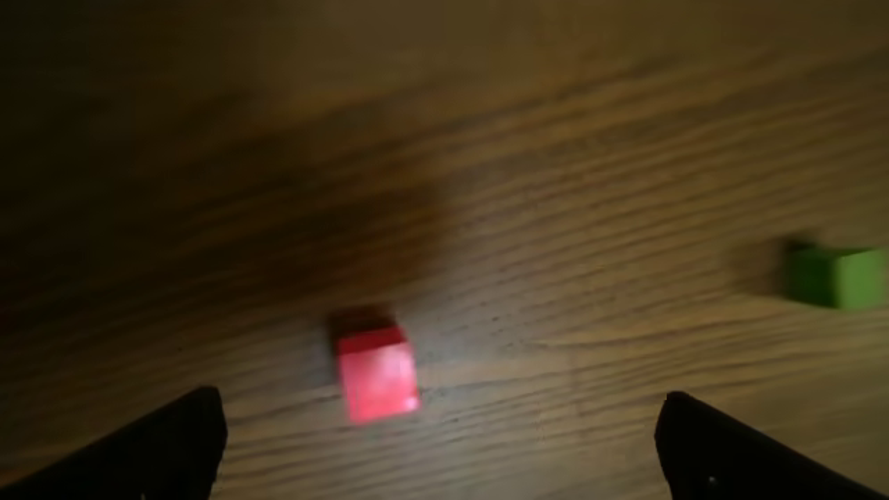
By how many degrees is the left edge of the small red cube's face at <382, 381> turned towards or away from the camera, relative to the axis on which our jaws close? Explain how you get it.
Normal (right, down, forward): x=0.20, y=0.09, z=-0.98
Line between the fingertips: x=1.00, y=0.01, z=-0.04
Result: 14 deg towards the camera

